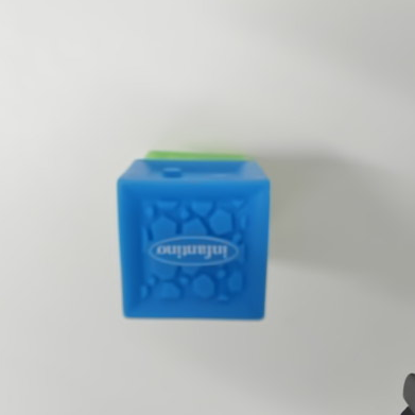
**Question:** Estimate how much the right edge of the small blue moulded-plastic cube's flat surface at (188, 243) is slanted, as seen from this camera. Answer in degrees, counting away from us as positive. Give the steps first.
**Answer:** Normal (right, down, forward): (0.03, 0.21, -0.98)
Result: 0

